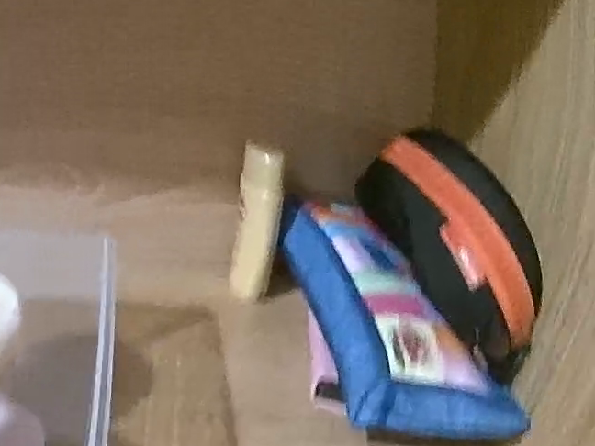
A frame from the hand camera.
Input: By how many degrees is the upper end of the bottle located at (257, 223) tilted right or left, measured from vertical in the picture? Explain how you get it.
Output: Ends: upper (265, 145); lower (245, 300)
Result: Right by 7°.
